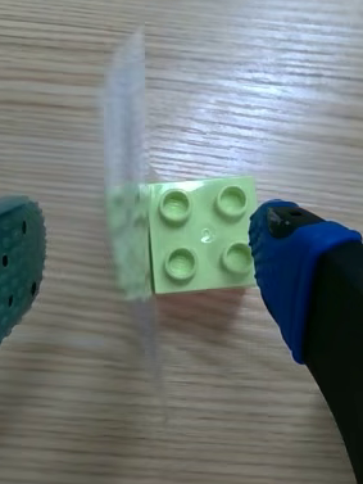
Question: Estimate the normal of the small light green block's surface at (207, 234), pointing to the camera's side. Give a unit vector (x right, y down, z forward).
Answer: (0.05, 0.01, -1.00)

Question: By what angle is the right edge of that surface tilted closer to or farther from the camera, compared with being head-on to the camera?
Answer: Farther by 6°.

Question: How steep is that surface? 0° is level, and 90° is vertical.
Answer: 8°.

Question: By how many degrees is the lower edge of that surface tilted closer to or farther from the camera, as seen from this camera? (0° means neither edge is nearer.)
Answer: 0°.

